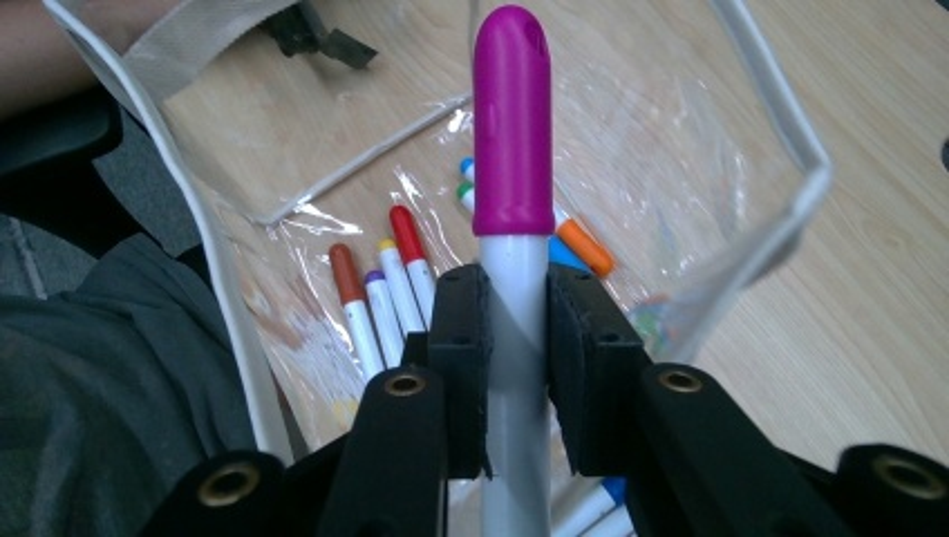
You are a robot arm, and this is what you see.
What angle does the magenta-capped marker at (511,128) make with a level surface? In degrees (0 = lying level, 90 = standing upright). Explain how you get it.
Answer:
Ends: upper (508,7); lower (513,235)
Axis, lower to upper (right, down, forward): [-0.02, -1.00, 0.03]
Up: [-0.04, -0.29, -0.96]
Result: 15°
